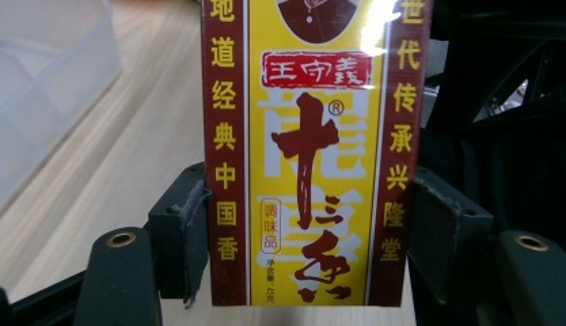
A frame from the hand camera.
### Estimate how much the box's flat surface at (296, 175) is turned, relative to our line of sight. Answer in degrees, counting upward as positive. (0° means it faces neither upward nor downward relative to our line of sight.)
-15

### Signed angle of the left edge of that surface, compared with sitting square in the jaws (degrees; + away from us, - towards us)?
1

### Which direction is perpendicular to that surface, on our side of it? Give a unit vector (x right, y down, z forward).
x=-0.01, y=0.22, z=-0.98

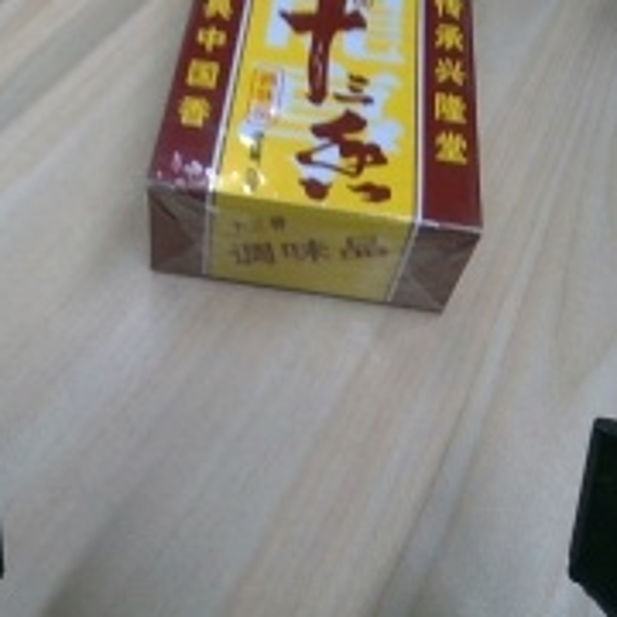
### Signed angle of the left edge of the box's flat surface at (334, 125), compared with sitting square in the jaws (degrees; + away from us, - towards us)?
-2

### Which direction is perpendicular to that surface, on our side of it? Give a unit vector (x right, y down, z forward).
x=0.14, y=-0.59, z=-0.80

